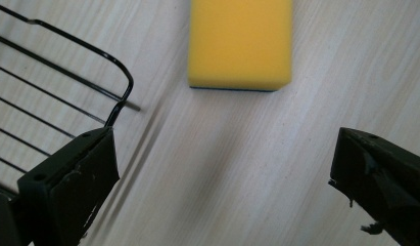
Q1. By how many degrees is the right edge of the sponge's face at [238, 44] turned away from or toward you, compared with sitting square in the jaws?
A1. 1 deg toward

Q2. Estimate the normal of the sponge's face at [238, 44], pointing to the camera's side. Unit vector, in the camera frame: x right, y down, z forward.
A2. [0.01, -0.03, -1.00]

